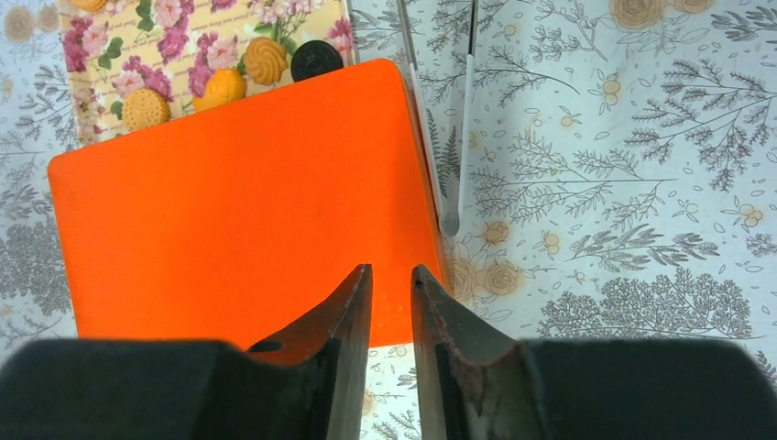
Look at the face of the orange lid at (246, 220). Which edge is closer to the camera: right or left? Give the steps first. Normal (right, down, forward): x=-0.21, y=0.07, z=-0.97
Result: right
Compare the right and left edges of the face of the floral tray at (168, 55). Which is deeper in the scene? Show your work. Normal (right, down, forward): x=-0.20, y=0.02, z=-0.98
Result: left
